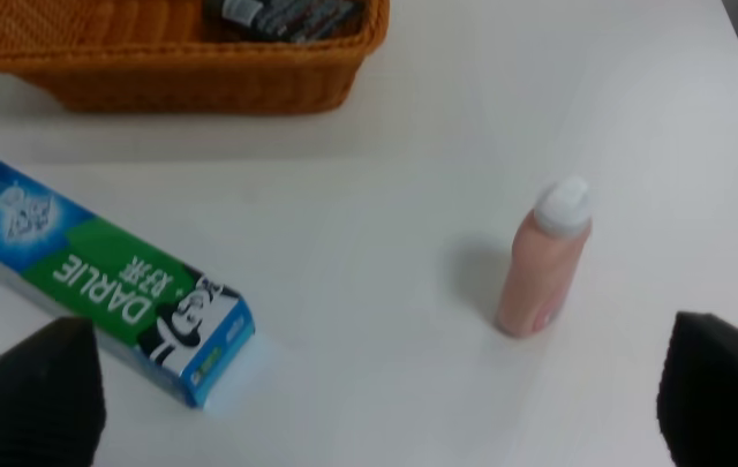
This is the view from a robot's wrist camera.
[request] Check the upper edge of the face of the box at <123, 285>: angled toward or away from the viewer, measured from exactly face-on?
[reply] Away.
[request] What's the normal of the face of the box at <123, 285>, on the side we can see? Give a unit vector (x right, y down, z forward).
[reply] [-0.04, -0.56, -0.83]
